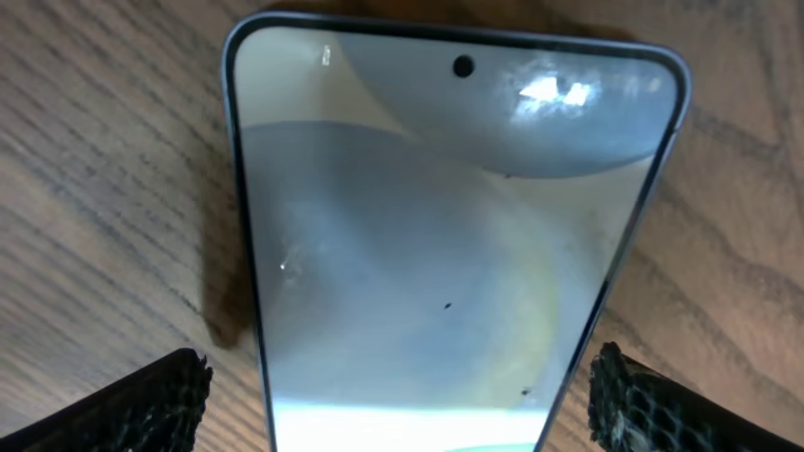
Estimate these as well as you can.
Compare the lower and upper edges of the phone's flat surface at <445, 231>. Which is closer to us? the upper edge
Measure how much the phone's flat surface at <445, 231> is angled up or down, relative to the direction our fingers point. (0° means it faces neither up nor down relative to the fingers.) down by 3 degrees
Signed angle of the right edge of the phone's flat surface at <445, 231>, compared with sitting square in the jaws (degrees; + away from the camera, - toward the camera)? 3
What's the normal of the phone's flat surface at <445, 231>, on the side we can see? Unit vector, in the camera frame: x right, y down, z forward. [0.04, 0.48, -0.88]
